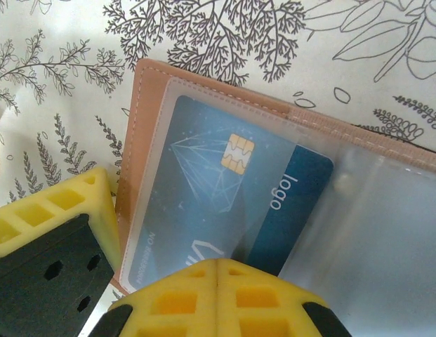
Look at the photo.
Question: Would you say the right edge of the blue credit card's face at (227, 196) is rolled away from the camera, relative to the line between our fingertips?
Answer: No.

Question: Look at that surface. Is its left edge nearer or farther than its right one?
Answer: Farther.

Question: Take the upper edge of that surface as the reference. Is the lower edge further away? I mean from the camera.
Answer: Yes.

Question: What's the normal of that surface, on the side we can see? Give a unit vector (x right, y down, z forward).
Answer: [-0.45, 0.16, -0.88]

